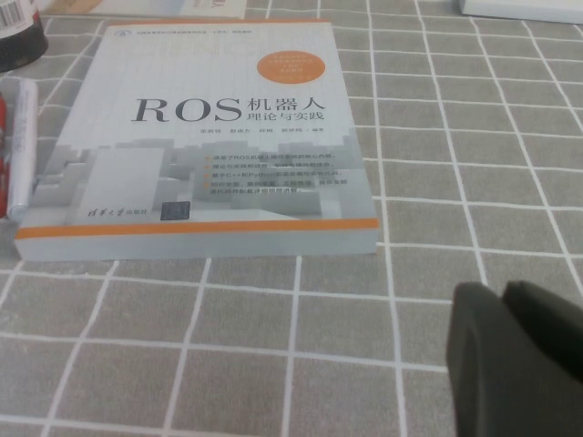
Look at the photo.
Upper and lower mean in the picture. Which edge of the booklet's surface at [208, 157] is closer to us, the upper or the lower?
lower
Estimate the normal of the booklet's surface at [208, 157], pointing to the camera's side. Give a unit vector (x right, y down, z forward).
x=0.01, y=-0.73, z=-0.68
